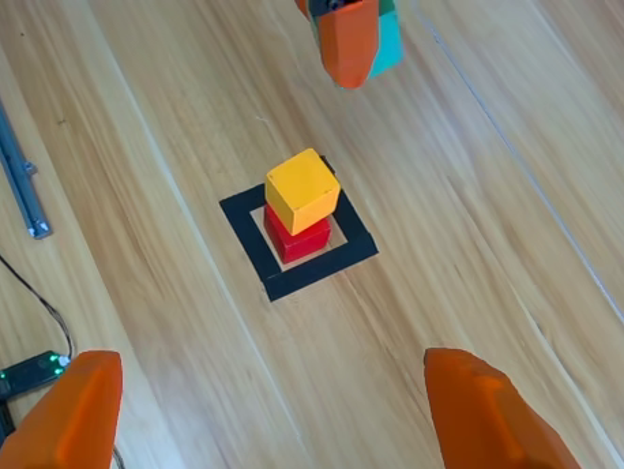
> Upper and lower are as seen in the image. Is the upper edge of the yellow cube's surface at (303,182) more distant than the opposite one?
Yes
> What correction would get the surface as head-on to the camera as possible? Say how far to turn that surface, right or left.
Turn it left by 1 deg
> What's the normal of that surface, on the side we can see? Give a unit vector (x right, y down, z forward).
(0.03, -0.43, -0.90)
